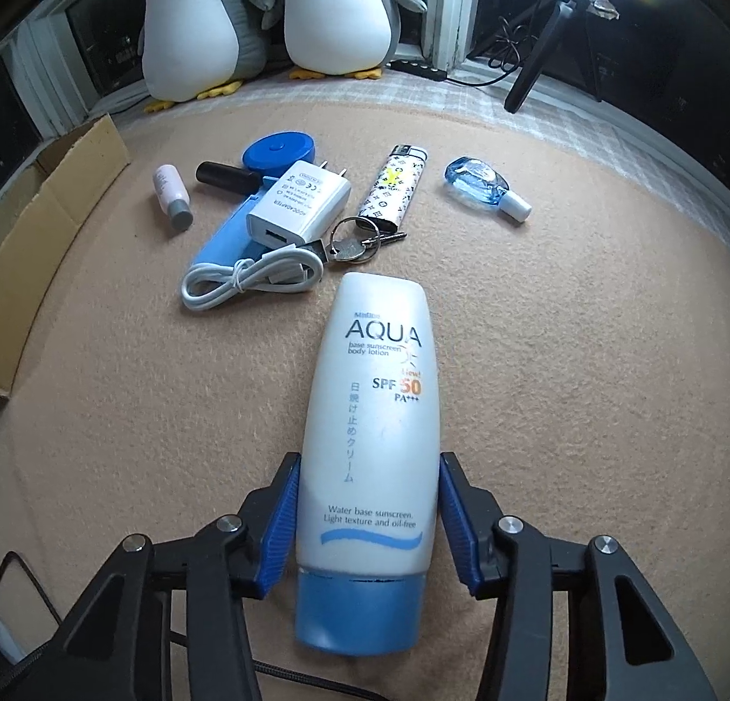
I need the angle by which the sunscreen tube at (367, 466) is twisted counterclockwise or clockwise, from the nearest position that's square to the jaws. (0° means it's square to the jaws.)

6 degrees clockwise.

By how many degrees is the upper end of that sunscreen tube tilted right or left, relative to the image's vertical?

5 degrees right.

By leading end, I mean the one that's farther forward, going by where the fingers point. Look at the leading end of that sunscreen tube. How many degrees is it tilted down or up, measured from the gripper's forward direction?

53 degrees up.

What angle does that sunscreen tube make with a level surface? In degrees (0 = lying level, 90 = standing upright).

2 degrees.

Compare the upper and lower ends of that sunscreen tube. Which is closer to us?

The lower end.

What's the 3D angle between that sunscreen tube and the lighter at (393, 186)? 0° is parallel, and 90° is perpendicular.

12 degrees.

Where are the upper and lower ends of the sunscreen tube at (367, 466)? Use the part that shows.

(384, 274) and (349, 655)

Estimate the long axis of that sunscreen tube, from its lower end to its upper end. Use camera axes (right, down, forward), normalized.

[0.09, -0.89, 0.44]

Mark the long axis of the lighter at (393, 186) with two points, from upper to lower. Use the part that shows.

(413, 145) and (374, 229)

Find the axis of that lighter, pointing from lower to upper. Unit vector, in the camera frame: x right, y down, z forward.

[0.30, -0.87, 0.39]

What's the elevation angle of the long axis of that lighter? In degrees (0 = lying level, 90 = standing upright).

0 degrees.

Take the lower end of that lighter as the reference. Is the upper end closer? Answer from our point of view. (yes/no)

No.

